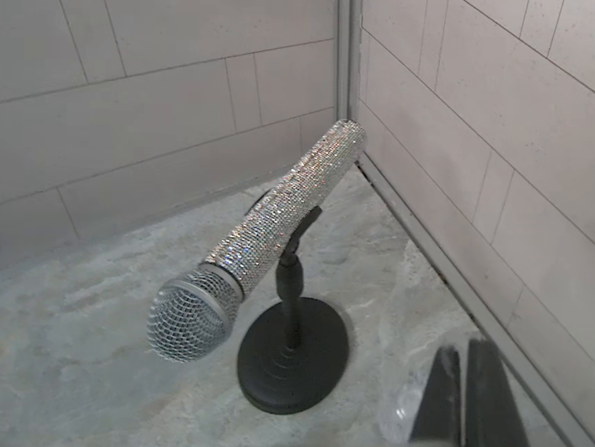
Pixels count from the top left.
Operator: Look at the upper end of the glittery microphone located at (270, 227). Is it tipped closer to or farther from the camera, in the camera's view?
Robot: farther from the camera
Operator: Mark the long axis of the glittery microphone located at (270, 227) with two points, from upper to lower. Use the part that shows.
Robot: (359, 125) and (159, 355)
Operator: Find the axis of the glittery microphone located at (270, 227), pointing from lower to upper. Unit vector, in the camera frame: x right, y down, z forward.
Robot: (0.54, -0.64, 0.55)
